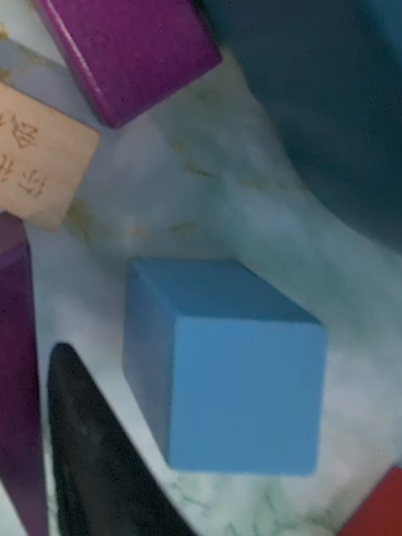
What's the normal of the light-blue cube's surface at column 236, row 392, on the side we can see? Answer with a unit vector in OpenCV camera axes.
[0.42, 0.33, -0.84]
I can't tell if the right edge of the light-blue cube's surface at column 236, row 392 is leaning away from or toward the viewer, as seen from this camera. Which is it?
Away from the viewer
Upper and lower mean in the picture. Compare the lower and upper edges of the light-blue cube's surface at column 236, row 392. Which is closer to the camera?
The upper edge
